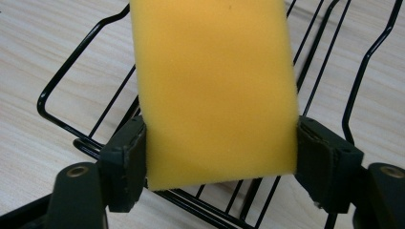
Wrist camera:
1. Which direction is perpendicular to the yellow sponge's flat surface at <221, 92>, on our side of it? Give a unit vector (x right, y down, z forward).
(0.03, -0.02, -1.00)
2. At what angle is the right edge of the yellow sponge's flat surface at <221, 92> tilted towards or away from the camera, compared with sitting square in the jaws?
away from the camera by 1°
